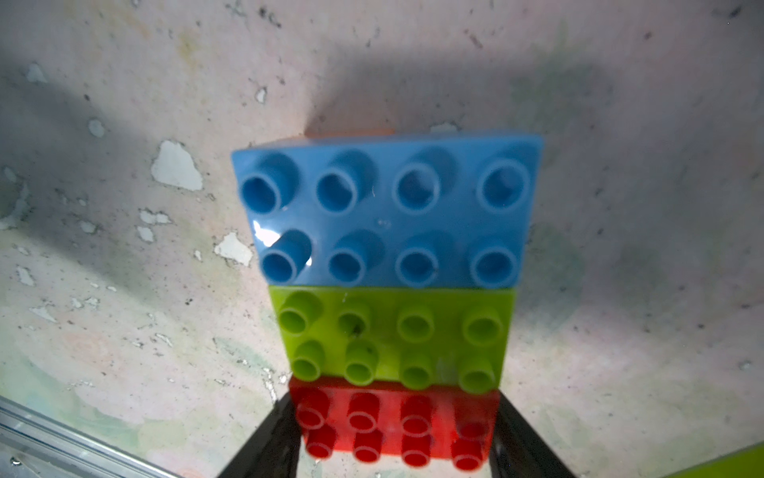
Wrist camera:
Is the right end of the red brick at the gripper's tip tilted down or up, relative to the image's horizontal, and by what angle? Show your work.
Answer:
Ends: right (505, 436); left (283, 415)
Result: down by 6°
